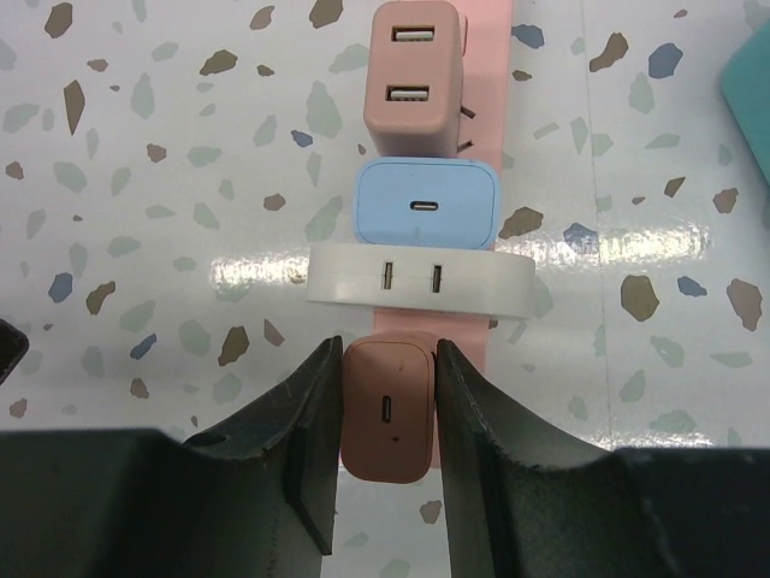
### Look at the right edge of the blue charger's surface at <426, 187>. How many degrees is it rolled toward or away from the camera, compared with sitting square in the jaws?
10 degrees toward the camera

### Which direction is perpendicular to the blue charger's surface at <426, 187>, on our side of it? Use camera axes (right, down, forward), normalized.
[-0.19, -0.01, -0.98]

